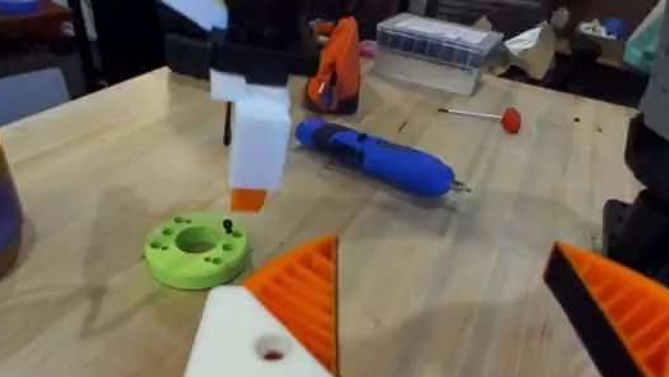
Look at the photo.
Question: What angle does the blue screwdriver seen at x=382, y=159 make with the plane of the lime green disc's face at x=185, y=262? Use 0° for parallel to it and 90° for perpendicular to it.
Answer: 1°

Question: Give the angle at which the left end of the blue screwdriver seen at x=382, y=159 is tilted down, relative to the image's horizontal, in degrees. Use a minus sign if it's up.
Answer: -21

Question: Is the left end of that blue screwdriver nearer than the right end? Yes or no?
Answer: No

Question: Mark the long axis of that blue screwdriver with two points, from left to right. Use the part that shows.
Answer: x=296, y=127 and x=468, y=192

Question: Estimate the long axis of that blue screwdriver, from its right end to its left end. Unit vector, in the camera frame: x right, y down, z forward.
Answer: (-0.82, -0.35, 0.45)

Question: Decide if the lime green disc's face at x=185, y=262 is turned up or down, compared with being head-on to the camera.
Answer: Up

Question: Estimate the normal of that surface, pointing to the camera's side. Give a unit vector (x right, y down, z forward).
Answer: (0.08, -0.83, -0.54)

